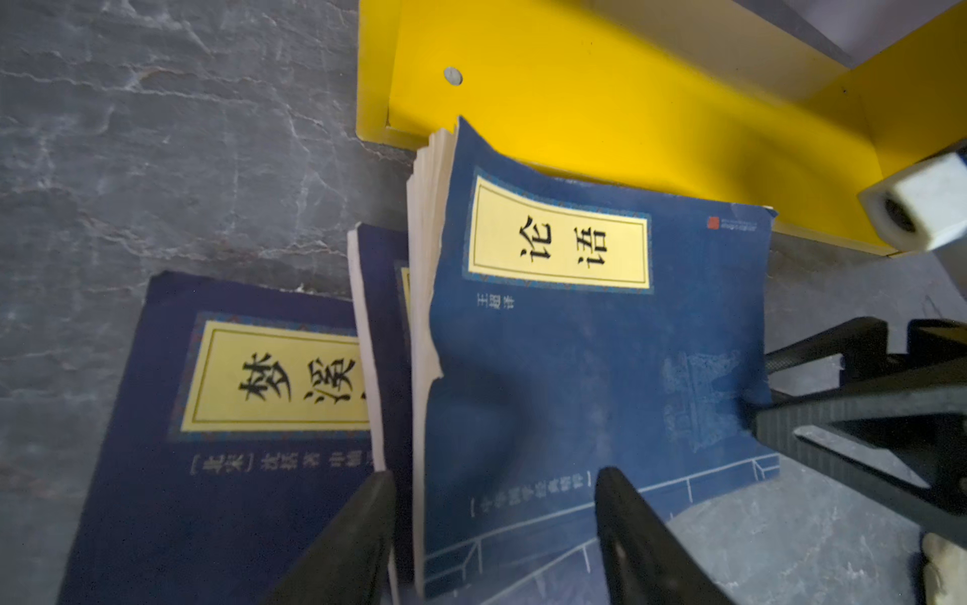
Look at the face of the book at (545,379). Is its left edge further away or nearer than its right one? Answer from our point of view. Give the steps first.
Normal (right, down, forward): x=0.44, y=-0.16, z=-0.88
Result: Nearer
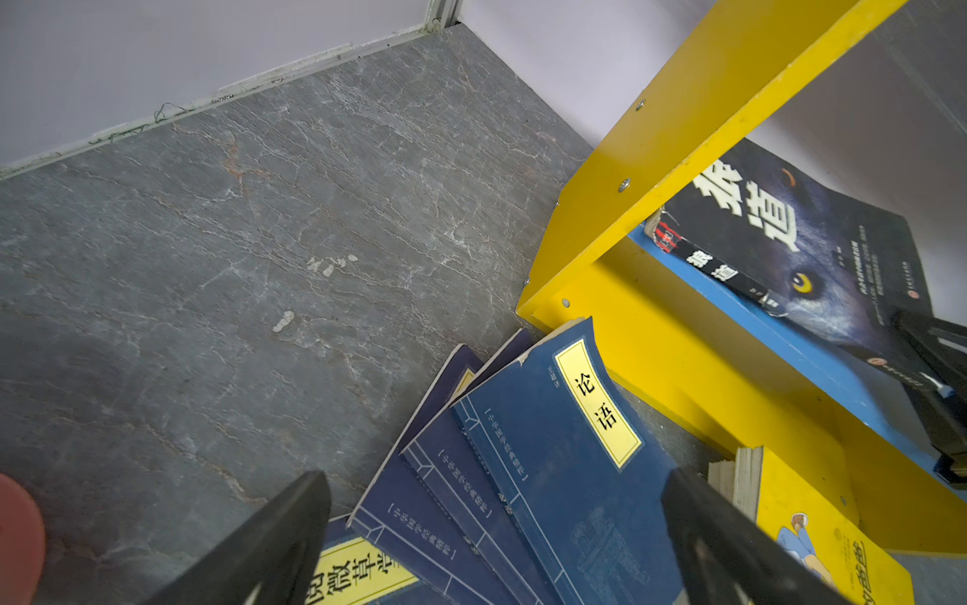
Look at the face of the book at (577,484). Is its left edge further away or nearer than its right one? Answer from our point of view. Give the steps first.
Normal (right, down, forward): x=0.39, y=-0.41, z=-0.82
Result: Nearer
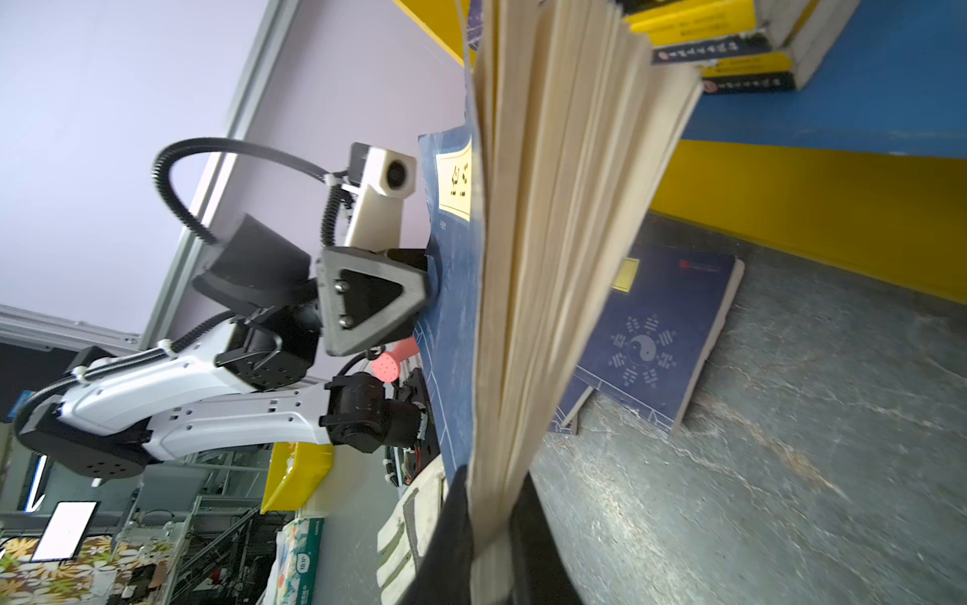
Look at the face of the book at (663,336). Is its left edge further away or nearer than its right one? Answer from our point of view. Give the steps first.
Normal (right, down, forward): x=-0.79, y=-0.29, z=-0.53
Result: Further away
